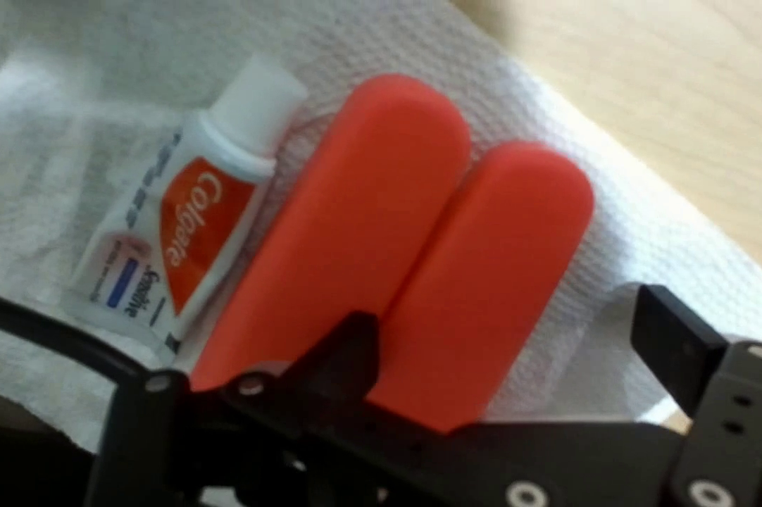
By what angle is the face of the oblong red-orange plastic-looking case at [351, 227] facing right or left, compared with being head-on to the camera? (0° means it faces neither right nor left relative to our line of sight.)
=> 6° right
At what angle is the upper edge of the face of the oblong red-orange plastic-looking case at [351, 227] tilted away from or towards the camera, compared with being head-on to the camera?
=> 16° towards
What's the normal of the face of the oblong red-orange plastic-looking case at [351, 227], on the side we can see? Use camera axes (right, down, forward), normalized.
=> (0.15, 0.33, -0.93)
